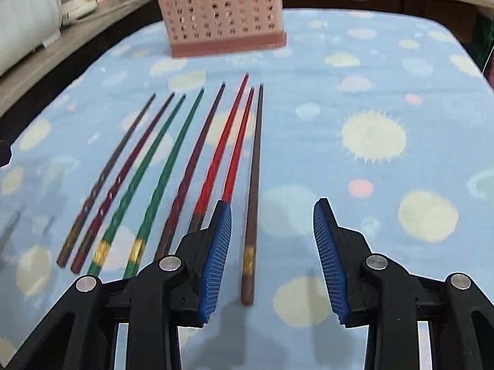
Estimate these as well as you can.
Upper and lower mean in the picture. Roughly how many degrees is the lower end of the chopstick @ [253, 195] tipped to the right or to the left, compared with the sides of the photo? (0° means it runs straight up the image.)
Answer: 4 deg to the left
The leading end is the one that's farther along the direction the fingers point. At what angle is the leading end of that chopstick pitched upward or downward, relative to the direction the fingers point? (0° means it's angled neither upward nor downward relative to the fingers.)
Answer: 28 deg upward
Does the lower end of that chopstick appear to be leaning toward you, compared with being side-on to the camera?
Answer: yes
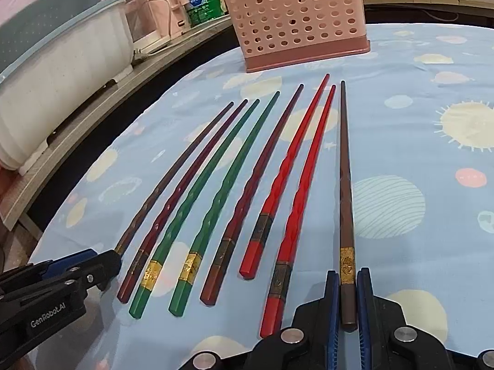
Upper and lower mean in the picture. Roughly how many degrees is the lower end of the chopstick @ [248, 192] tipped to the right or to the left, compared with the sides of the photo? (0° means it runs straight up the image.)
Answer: 24 deg to the left
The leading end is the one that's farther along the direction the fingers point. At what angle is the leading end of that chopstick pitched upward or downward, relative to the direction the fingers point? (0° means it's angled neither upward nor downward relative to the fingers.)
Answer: 35 deg upward
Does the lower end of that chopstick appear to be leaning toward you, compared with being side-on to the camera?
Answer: yes
